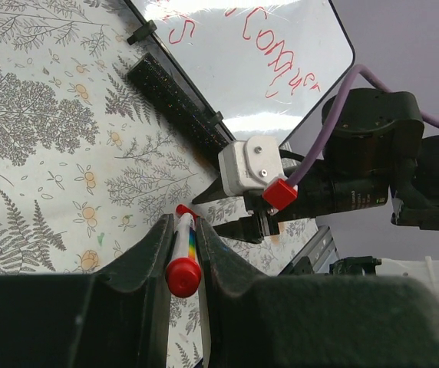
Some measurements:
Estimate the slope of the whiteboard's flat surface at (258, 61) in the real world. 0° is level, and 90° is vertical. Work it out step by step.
Normal (right, down, forward): (0.50, 0.14, -0.86)
Up: (0.79, -0.26, -0.55)
Result: 34°
